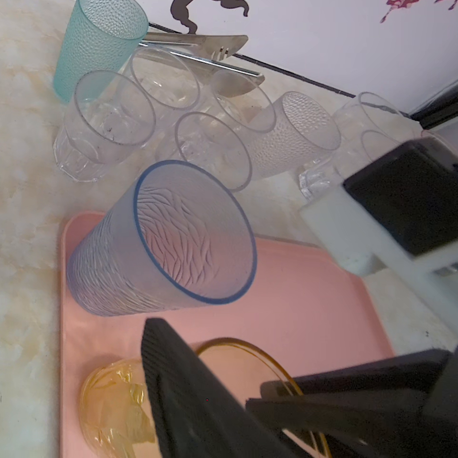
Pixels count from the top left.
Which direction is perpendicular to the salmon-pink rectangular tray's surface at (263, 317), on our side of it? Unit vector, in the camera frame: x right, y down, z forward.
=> (0.67, -0.35, -0.65)
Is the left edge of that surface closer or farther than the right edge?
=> closer
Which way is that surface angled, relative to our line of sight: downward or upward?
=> up
